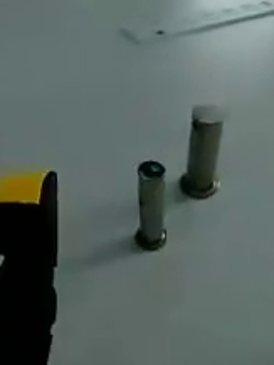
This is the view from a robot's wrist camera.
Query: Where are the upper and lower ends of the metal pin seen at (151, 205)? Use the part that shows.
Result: (151, 160) and (152, 249)
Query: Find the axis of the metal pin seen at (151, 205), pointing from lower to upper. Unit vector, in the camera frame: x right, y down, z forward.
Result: x=-0.02, y=-0.67, z=-0.74
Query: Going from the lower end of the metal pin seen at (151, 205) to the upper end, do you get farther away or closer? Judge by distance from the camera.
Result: Closer.
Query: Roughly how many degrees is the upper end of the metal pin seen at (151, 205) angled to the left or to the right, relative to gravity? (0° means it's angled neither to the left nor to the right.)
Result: 1 degree left.
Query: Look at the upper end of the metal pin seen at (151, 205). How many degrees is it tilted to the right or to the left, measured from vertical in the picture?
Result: 0 degrees.
